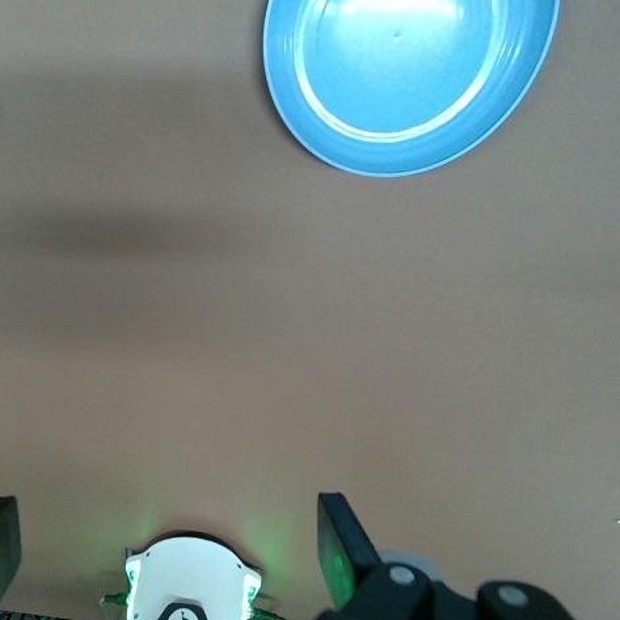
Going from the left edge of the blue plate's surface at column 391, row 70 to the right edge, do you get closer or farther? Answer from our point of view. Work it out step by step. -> Normal (right, down, forward): [0.07, 0.44, -0.90]
Result: Farther.
